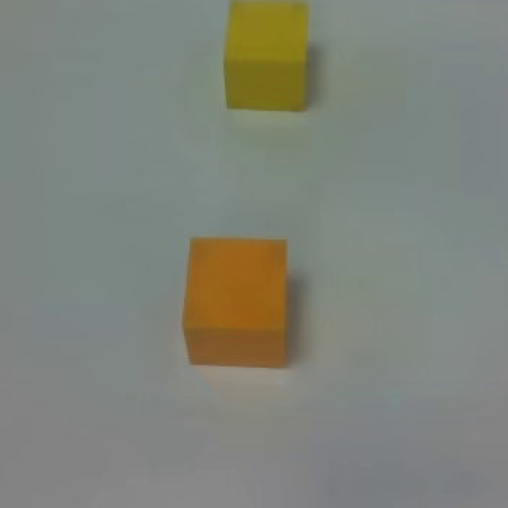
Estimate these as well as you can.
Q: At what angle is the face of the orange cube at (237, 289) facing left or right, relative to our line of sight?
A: 4 deg left
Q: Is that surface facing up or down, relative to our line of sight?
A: up
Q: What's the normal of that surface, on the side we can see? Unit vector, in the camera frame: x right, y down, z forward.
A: (-0.05, -0.48, -0.88)
